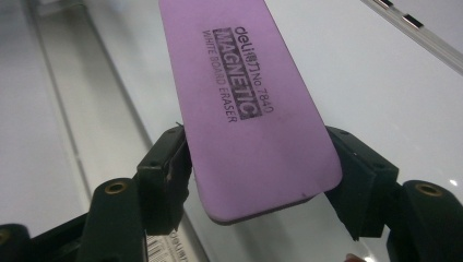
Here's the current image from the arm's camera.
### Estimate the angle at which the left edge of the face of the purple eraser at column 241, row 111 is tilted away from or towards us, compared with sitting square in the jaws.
1° towards

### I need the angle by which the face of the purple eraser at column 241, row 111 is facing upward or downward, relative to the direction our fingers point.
36° up

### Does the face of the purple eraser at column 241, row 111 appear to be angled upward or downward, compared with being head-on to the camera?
Up

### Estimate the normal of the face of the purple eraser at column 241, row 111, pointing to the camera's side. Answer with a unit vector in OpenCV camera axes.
x=0.03, y=-0.31, z=-0.95

